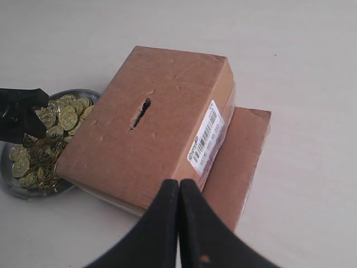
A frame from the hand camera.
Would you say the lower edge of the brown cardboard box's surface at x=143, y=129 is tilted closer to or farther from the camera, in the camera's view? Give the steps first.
Normal (right, down, forward): (-0.24, -0.51, -0.83)
Result: Closer
